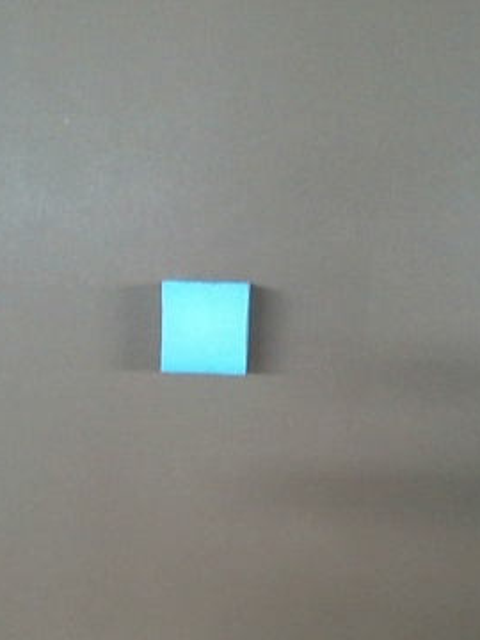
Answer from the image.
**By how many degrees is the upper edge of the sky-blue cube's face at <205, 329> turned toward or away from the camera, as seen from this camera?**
2° toward the camera

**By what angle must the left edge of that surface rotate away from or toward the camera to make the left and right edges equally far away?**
Turn it 1° away from the camera

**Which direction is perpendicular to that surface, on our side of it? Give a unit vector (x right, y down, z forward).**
x=0.06, y=0.01, z=-1.00

